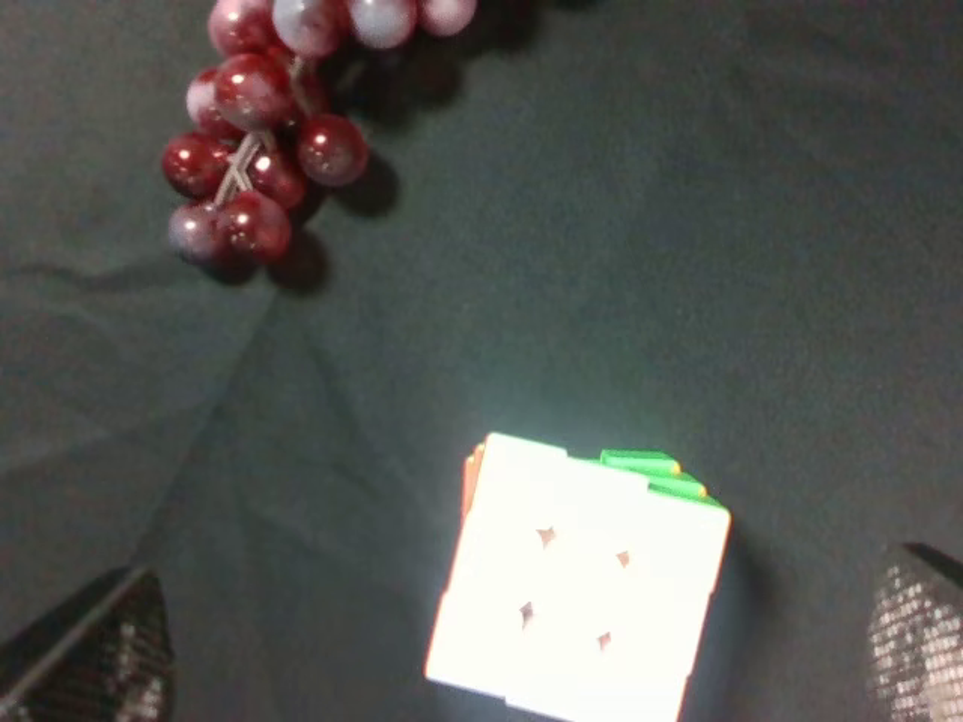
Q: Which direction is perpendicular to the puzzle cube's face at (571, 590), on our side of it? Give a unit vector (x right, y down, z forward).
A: x=-0.03, y=-0.07, z=-1.00
